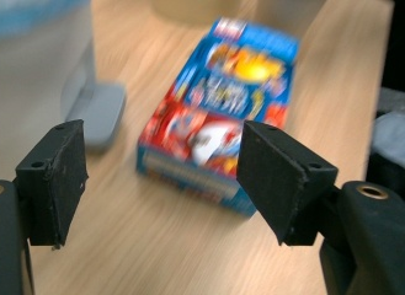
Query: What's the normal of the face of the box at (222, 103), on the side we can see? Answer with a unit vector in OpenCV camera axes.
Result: x=0.20, y=-0.61, z=-0.77
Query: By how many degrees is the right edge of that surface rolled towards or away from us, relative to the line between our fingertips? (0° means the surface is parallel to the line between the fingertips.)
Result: Away by 2 deg
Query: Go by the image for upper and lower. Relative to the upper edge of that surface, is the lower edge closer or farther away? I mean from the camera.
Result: Closer
